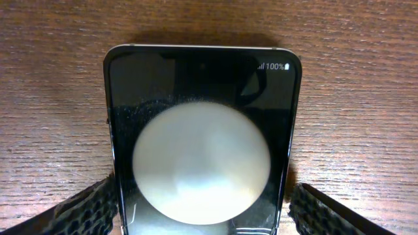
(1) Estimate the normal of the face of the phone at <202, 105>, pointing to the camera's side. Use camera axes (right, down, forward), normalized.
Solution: (0.01, 0.13, -0.99)
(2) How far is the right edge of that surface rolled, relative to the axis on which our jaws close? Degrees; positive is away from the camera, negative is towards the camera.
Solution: 1
